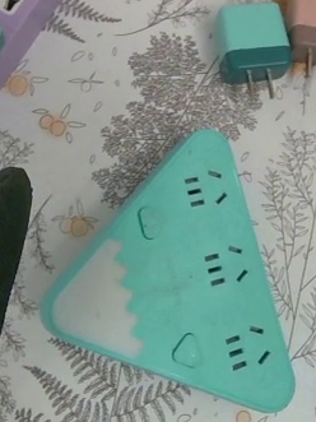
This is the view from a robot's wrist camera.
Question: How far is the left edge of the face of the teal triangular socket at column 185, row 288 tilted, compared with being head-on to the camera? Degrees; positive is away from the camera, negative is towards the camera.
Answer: -19

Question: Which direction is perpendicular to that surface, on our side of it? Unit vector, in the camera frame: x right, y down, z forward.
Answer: (0.27, -0.12, -0.96)

